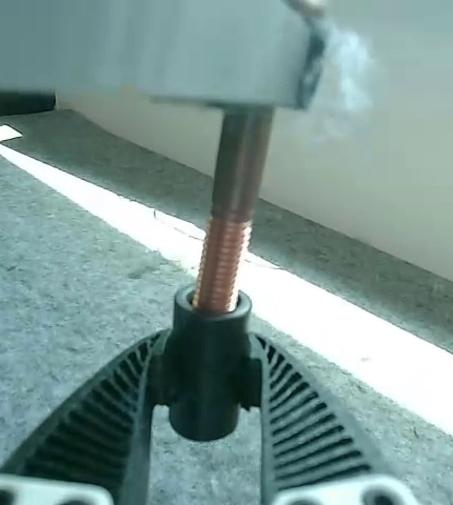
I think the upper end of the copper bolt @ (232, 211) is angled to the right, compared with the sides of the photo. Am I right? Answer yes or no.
yes
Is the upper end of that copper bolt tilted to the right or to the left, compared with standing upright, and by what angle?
right by 2°
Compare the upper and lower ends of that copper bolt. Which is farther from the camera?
lower
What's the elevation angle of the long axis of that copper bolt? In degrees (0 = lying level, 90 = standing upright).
86°
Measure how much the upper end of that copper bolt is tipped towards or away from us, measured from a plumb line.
away by 3°
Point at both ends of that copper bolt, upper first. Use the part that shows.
(253, 105) and (211, 312)
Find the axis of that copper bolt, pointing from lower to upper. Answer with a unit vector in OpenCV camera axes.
(0.18, -0.88, -0.45)
